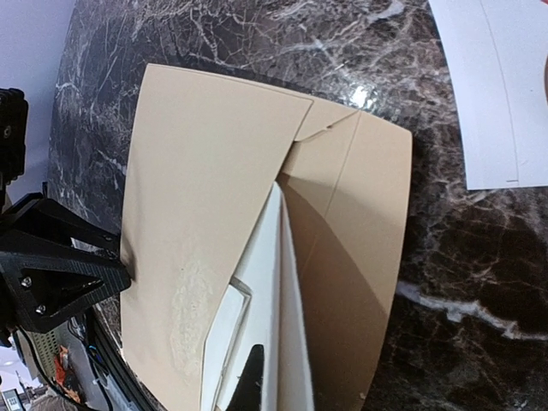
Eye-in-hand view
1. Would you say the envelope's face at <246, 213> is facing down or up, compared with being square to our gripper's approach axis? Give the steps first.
Normal (right, down, forward): (-0.59, 0.08, -0.80)
Fingers: (-0.02, -0.43, 0.90)
Result: up
